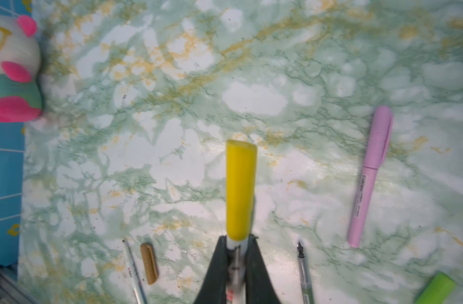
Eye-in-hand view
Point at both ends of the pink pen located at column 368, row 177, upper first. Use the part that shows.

column 387, row 106 and column 350, row 246

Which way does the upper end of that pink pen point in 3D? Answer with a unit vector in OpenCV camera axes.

(0.19, -0.97, -0.12)

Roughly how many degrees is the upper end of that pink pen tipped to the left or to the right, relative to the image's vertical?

Right by 14°.

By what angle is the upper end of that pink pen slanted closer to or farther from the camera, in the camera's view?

Closer by 5°.

